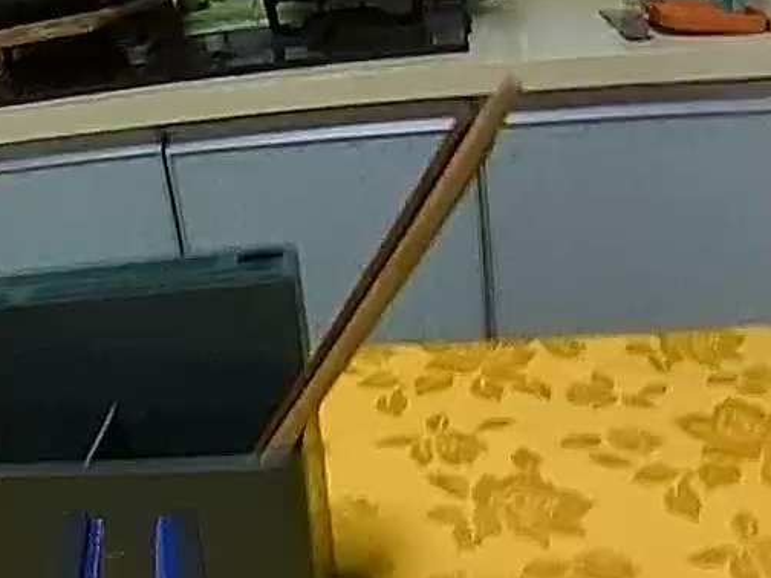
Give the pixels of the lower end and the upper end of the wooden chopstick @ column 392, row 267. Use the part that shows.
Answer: column 265, row 454 and column 512, row 76
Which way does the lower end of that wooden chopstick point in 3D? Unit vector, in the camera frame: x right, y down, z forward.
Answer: (-0.49, 0.73, 0.48)
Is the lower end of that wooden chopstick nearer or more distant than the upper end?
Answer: More distant
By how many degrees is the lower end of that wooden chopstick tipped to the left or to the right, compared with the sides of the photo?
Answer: 33 degrees left
